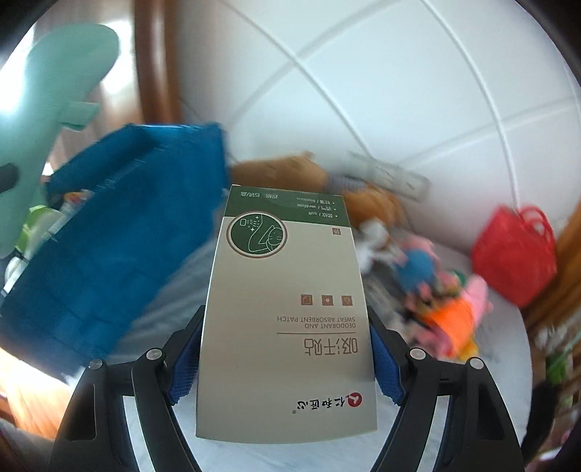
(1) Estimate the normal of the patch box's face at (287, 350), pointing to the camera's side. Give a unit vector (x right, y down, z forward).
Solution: (0.15, -0.60, -0.79)
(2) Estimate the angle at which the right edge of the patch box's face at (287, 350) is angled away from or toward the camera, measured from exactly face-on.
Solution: 8 deg away
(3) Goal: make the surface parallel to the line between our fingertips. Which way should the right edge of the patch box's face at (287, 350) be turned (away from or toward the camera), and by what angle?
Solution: turn it 7 deg toward the camera
